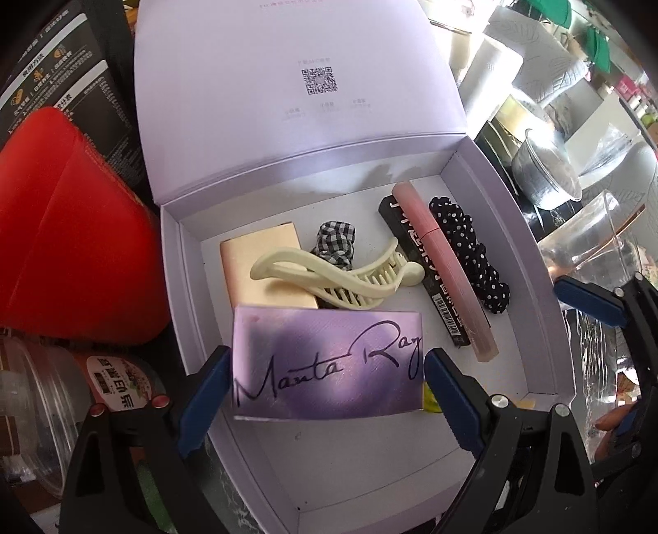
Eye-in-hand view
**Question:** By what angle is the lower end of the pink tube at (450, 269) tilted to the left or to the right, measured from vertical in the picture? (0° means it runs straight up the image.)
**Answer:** 27 degrees to the right

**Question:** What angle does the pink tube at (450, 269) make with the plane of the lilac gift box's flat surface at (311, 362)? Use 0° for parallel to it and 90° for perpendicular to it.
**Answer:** 0 degrees

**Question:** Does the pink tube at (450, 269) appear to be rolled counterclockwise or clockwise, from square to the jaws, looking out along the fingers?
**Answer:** Counterclockwise

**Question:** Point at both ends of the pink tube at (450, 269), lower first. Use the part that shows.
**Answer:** (490, 360) and (398, 182)

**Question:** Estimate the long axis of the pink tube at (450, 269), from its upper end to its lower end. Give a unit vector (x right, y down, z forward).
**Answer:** (0.43, 0.87, -0.21)

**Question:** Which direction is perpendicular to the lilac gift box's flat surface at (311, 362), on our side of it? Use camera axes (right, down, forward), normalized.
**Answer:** (0.08, -0.27, -0.96)

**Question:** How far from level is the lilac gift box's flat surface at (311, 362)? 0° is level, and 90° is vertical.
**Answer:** 2 degrees

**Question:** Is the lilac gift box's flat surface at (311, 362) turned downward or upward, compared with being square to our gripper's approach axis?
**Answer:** Upward

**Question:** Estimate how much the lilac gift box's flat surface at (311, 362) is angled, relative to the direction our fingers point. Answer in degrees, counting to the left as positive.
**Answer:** -4

